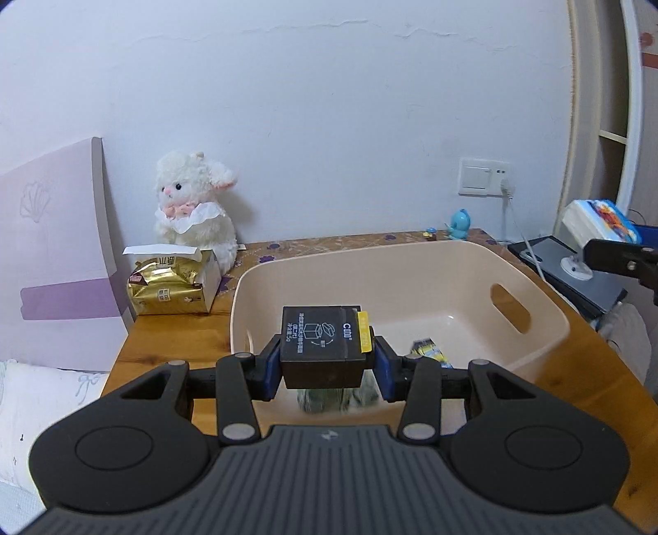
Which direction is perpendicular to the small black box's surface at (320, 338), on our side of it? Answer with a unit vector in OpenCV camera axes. (0.01, -0.72, -0.69)
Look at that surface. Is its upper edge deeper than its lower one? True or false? true
